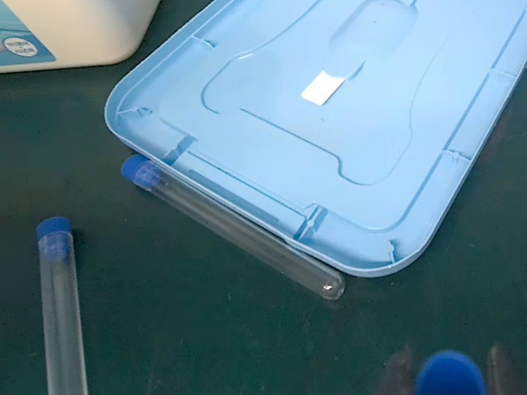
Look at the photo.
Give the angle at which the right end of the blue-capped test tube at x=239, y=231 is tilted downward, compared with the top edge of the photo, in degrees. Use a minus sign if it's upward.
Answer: 31
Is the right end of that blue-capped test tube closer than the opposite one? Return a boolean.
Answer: true
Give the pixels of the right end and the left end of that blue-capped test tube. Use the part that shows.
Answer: x=342, y=293 and x=124, y=163
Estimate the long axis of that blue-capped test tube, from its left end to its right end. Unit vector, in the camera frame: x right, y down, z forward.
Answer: (0.74, 0.42, -0.53)
